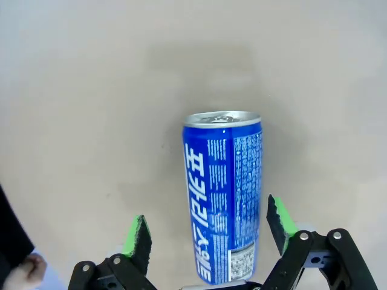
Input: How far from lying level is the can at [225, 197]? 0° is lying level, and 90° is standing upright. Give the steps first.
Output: Ends: upper [225, 111]; lower [222, 284]
Axis, lower to upper (right, down, forward): (-0.05, -0.96, -0.27)
Up: (-0.12, 0.25, -0.96)
Result: 2°
